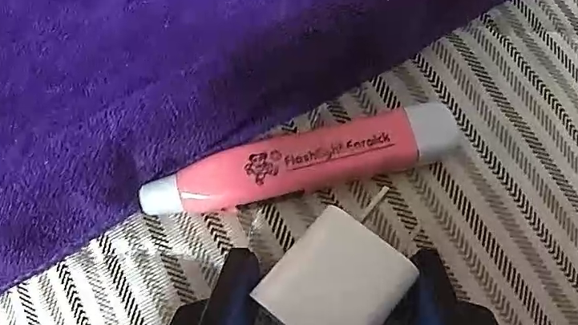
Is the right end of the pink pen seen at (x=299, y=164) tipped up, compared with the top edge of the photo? Yep
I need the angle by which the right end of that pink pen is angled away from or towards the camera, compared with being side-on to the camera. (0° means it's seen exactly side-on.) Away by 4 deg
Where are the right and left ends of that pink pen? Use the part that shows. (x=458, y=125) and (x=140, y=201)
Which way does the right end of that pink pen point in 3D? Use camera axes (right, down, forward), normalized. x=0.97, y=-0.23, z=0.05
